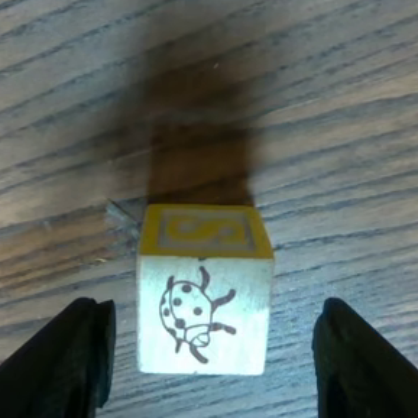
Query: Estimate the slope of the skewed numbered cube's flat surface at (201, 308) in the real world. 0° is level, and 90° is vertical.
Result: 1 deg
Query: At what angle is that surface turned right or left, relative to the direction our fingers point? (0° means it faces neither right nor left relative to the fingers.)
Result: Right by 1 deg
